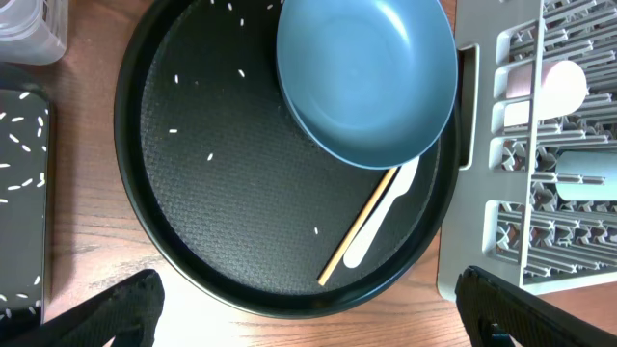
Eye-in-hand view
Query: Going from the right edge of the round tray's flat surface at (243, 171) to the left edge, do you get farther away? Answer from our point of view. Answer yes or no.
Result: no
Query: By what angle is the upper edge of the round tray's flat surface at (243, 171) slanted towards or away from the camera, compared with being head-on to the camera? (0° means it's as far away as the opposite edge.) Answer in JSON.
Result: {"direction": "towards", "degrees": 1}
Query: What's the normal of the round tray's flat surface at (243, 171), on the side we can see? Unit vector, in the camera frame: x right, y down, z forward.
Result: x=0.41, y=0.03, z=-0.91
